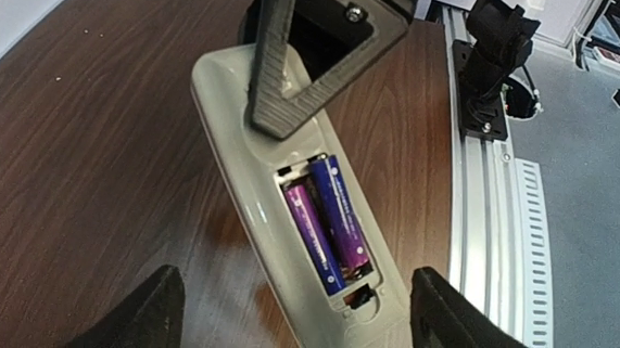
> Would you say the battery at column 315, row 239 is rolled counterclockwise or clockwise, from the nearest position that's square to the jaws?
counterclockwise
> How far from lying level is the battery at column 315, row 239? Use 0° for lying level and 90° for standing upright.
24 deg
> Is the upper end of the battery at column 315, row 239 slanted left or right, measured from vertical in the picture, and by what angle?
23 deg left
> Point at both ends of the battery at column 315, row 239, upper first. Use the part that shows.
column 293, row 186 and column 339, row 292
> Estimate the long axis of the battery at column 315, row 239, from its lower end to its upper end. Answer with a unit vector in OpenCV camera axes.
[-0.39, -0.92, 0.04]
